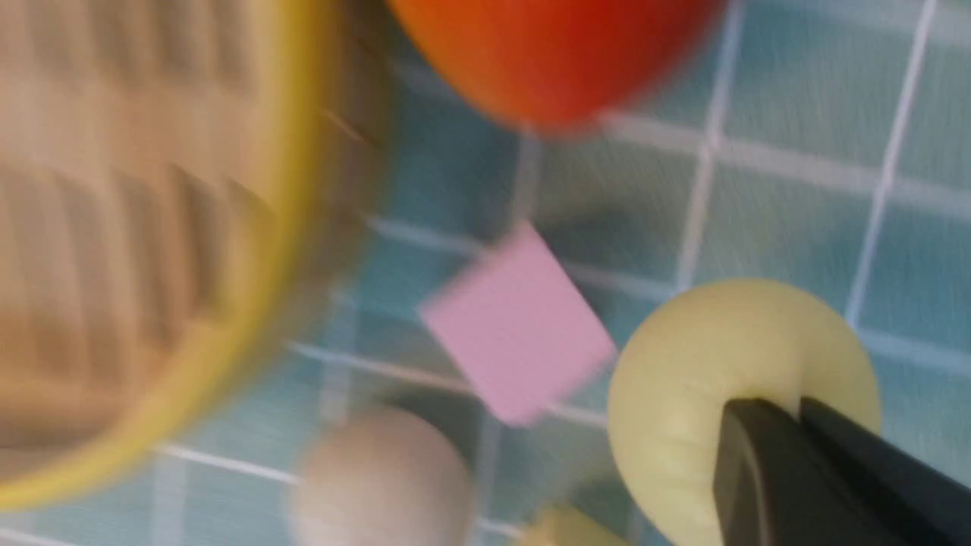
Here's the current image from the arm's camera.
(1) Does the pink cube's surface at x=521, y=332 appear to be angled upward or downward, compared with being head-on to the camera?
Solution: Downward.
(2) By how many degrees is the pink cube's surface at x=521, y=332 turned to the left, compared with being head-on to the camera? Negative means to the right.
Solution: 1
